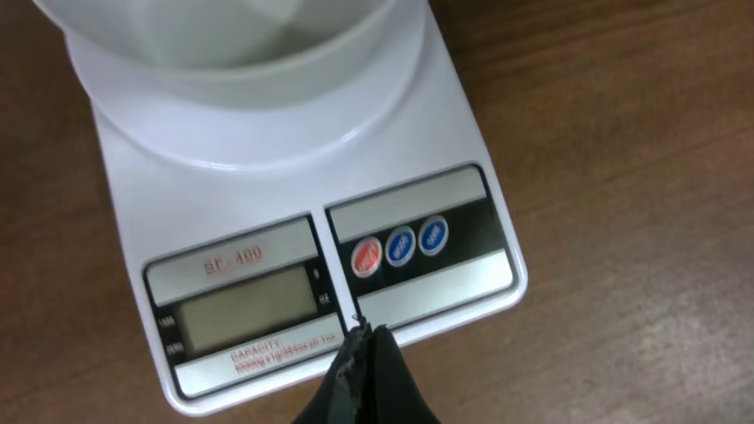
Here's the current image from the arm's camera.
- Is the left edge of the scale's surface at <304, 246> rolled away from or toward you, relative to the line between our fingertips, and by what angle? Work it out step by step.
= Normal (right, down, forward): x=0.08, y=-0.10, z=-0.99
Line between the fingertips: x=1.00, y=0.01, z=0.00
Result: Toward me by 5°
